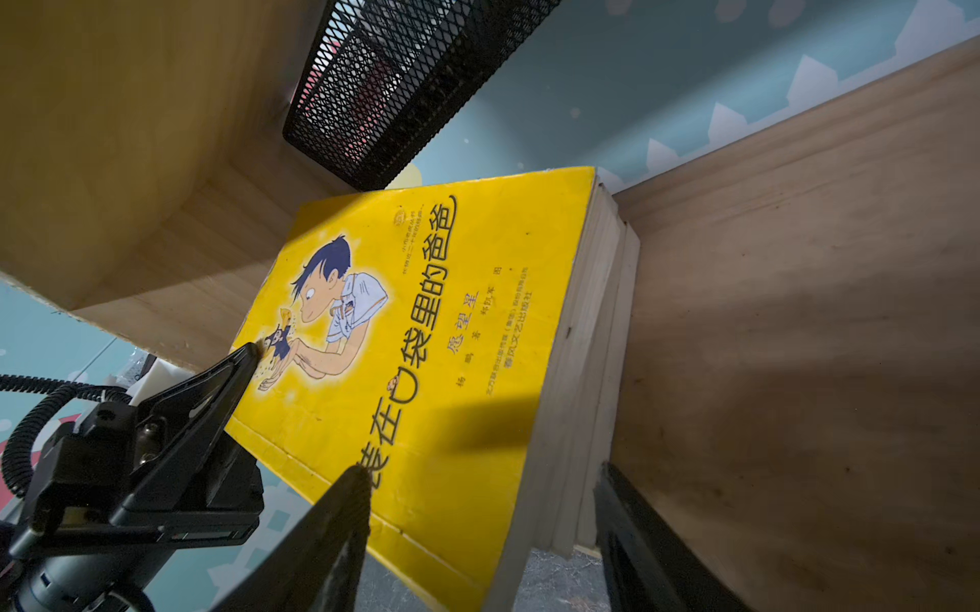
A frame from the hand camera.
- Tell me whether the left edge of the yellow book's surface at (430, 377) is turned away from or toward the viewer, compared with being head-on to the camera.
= Away
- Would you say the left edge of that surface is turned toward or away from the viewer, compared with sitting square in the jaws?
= Away
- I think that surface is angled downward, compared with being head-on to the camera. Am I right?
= No
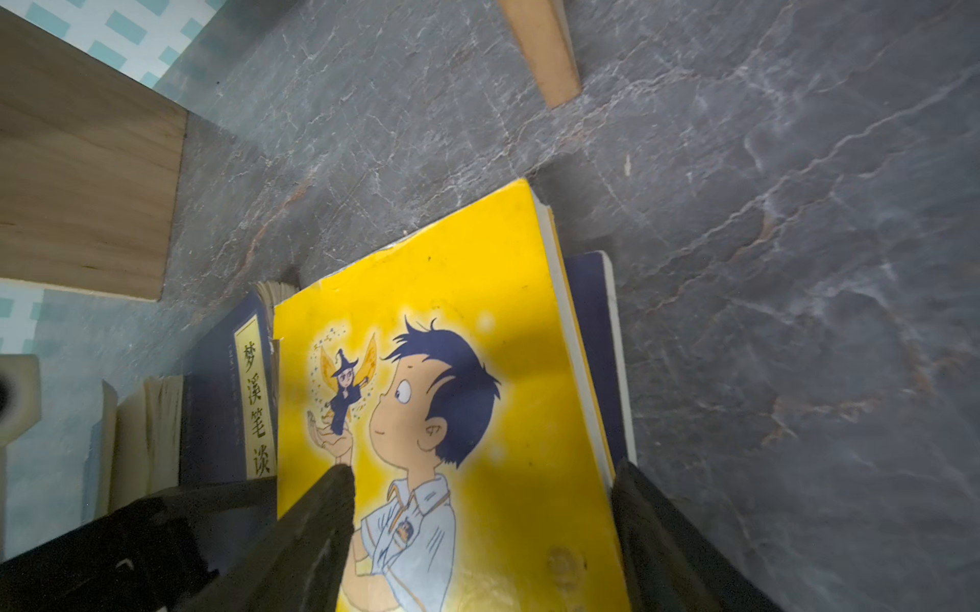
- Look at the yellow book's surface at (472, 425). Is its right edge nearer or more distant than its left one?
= Nearer
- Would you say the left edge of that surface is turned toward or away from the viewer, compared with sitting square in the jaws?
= Away
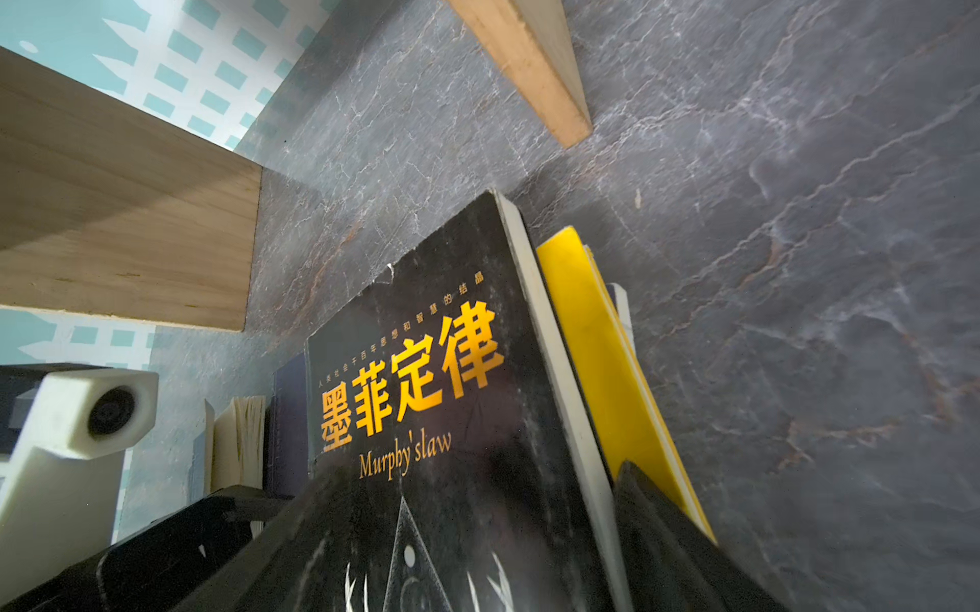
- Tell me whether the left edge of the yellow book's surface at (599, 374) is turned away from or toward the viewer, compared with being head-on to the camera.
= Away
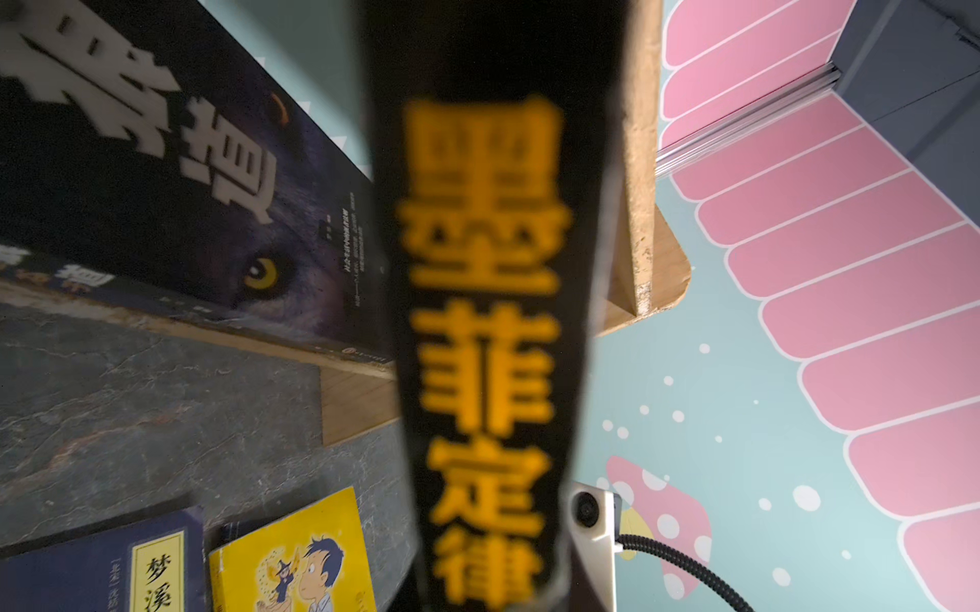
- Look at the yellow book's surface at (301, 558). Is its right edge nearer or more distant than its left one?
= More distant
